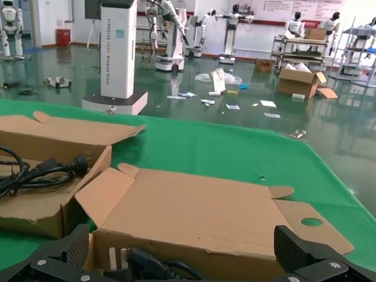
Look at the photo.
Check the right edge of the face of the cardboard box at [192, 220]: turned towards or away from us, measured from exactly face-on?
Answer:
Away
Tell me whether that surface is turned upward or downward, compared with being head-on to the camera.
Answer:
Up
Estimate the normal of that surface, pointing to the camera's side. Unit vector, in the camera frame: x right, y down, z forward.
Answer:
[0.11, -0.97, -0.20]
